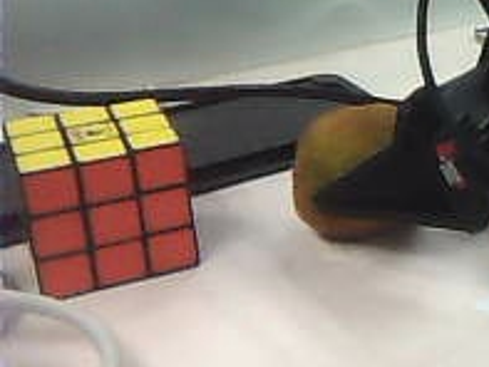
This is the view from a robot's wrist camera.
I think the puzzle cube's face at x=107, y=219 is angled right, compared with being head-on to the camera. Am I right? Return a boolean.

true

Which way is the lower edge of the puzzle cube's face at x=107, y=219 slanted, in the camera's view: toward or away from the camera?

away from the camera

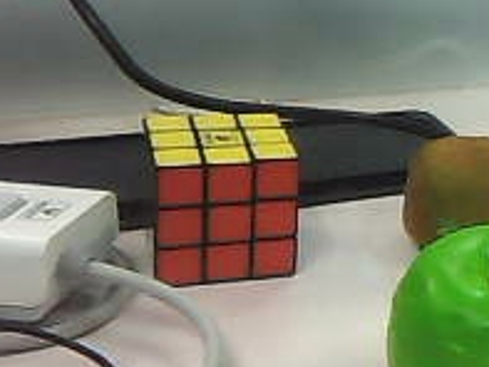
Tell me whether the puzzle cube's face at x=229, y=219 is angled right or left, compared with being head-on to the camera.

right

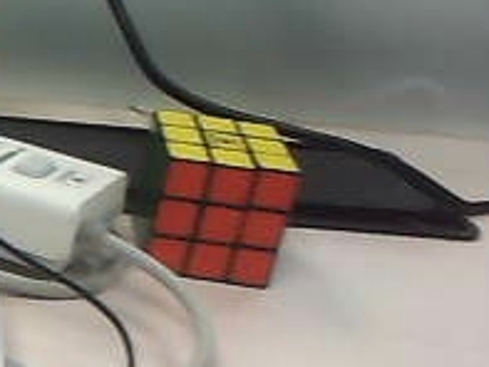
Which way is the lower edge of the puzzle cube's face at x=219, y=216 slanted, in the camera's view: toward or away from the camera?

away from the camera

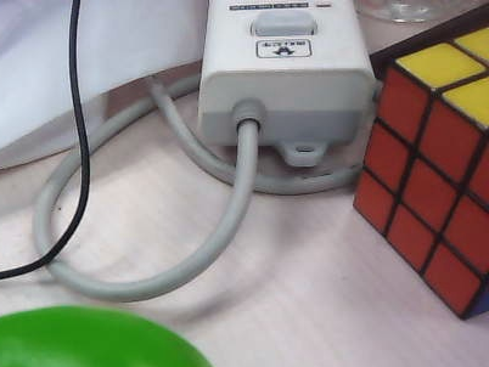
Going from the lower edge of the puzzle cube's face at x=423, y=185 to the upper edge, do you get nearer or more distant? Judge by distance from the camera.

nearer

